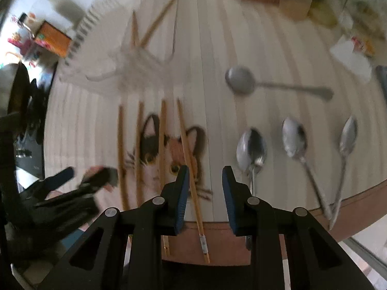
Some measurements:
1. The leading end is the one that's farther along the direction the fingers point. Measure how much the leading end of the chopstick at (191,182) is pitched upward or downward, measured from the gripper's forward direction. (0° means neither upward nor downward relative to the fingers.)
Upward by 65 deg
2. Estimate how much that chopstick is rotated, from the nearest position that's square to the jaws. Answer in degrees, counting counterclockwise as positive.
11
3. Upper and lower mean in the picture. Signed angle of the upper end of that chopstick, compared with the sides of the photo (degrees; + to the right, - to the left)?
-10
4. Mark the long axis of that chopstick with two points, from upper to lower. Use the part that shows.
(178,98) and (209,263)
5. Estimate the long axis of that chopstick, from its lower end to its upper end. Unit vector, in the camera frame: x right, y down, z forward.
(-0.16, -0.98, 0.10)
